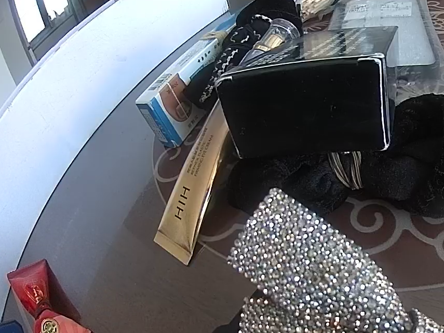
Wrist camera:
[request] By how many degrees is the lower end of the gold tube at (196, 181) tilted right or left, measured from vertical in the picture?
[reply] left by 21 degrees
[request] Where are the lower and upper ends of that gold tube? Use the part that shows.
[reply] (170, 259) and (230, 107)
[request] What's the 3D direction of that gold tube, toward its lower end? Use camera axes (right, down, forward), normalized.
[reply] x=-0.40, y=0.91, z=-0.07
